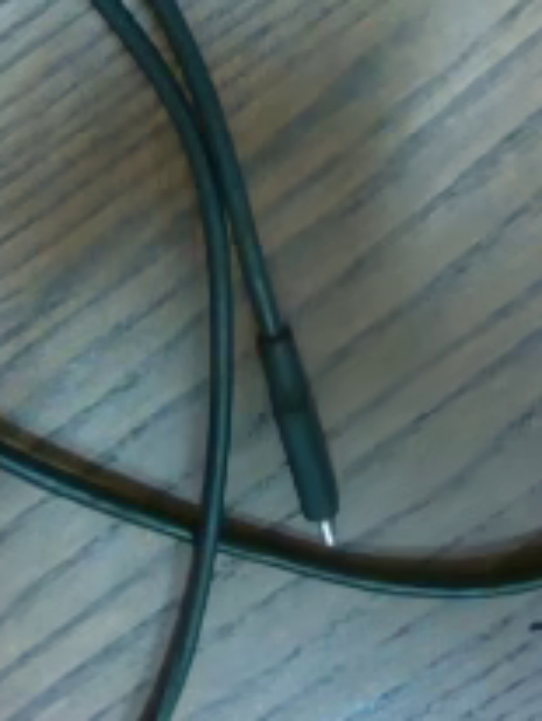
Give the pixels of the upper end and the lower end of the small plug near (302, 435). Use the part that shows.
(274, 332) and (331, 544)

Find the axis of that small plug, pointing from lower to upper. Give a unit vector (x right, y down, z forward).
x=-0.23, y=-0.92, z=-0.30

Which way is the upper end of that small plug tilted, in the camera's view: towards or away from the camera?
towards

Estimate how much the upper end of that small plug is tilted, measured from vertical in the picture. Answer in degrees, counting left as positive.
15

